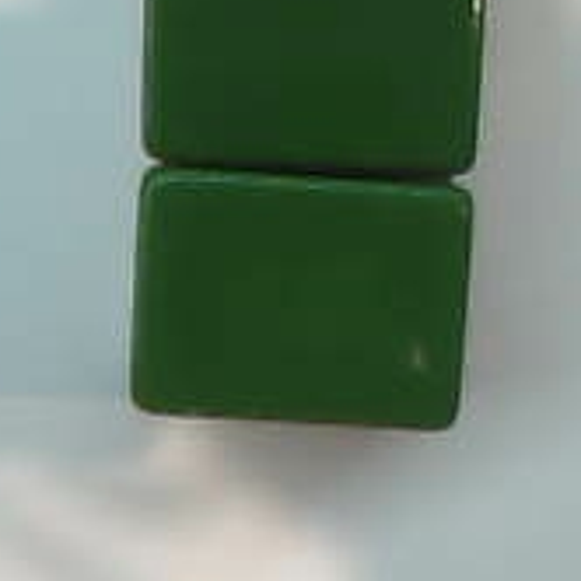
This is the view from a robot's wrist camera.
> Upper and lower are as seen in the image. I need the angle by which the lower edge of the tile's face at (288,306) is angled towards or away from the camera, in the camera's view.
Away from the camera by 7°
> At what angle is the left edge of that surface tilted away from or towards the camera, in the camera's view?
Away from the camera by 2°
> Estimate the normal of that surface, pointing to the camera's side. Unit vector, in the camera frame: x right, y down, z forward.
(-0.03, 0.12, -0.99)
